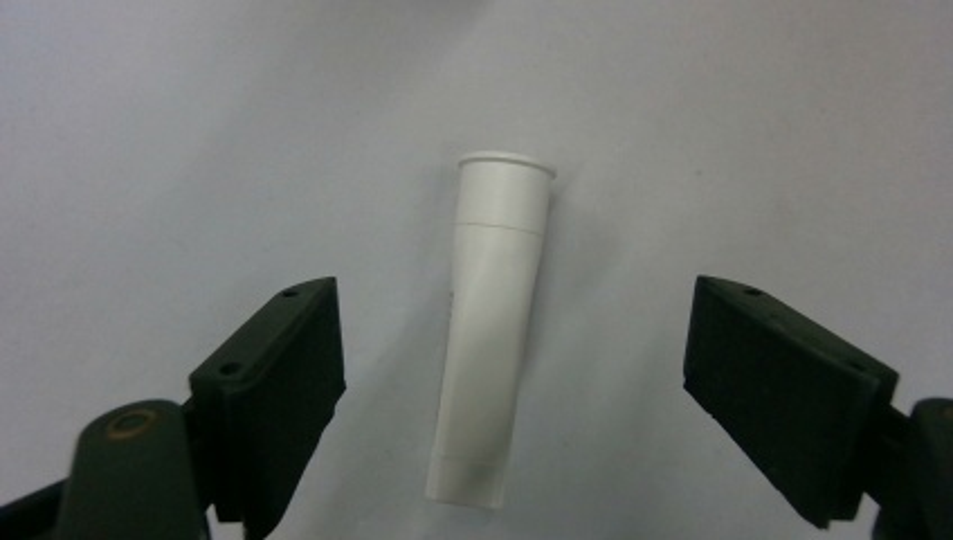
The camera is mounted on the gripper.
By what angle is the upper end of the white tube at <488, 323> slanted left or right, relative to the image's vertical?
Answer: Right by 8 degrees.
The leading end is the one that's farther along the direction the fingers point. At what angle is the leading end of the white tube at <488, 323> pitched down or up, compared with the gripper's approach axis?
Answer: Up by 72 degrees.
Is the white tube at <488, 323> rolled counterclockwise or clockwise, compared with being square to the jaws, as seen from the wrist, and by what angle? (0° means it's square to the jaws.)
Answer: Clockwise by 8 degrees.
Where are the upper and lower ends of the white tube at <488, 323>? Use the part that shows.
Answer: <511, 153> and <463, 505>
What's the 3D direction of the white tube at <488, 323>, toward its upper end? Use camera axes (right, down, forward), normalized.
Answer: (0.14, -0.99, 0.01)
